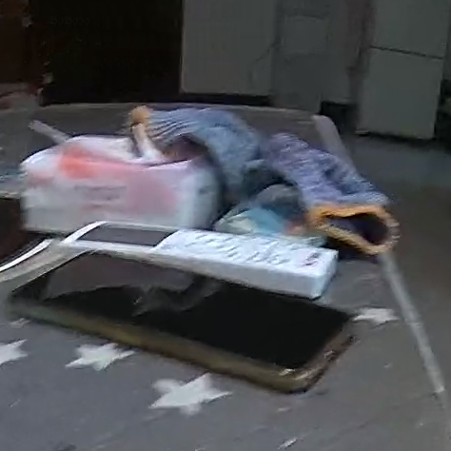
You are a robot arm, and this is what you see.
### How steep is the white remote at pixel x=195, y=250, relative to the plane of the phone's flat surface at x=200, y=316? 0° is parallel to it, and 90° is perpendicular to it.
1 degree

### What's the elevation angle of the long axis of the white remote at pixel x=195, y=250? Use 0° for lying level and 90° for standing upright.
0 degrees

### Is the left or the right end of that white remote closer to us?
right

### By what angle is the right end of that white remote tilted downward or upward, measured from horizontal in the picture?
down by 9 degrees

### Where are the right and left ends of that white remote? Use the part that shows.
x=333, y=278 and x=55, y=232

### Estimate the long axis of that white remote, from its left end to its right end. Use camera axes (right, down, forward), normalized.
x=0.92, y=0.16, z=-0.37

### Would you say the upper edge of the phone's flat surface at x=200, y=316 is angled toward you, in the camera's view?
no

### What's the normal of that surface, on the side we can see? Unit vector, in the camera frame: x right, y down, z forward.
x=0.04, y=-0.93, z=-0.35

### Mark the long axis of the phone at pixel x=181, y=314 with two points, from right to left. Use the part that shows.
x=344, y=364 and x=16, y=274

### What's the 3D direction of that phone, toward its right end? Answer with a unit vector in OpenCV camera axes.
x=0.87, y=0.20, z=-0.44

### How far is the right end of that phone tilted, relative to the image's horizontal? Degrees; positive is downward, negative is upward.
15

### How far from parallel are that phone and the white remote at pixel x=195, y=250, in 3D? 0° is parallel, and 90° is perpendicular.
5 degrees

